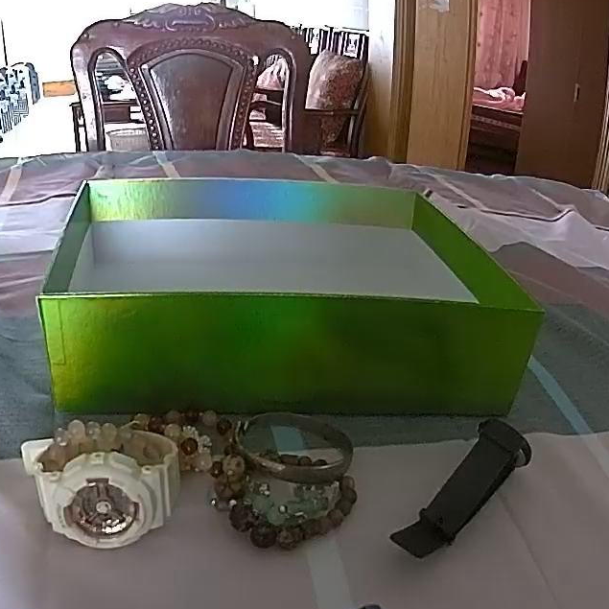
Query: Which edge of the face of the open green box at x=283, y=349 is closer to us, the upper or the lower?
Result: Upper.
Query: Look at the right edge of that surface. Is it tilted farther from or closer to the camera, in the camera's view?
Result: Farther.
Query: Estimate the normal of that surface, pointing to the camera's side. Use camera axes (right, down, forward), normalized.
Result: [0.20, 0.48, -0.86]
